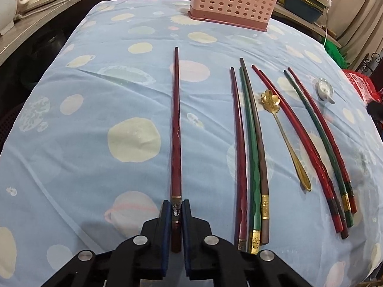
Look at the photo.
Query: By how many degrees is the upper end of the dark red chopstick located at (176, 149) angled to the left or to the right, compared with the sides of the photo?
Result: 0 degrees.
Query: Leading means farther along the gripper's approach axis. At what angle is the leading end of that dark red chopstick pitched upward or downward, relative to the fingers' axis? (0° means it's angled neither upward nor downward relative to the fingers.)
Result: Upward by 48 degrees.
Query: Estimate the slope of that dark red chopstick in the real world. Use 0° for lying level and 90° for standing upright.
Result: 1 degree.
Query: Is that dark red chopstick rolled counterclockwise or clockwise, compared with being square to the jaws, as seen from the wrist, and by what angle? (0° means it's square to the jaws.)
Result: 0 degrees.
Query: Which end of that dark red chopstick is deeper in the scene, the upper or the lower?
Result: The upper end.
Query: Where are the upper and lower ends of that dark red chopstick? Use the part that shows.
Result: (176, 46) and (176, 252)
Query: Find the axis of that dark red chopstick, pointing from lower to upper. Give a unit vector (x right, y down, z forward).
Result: x=-0.04, y=-0.85, z=0.52
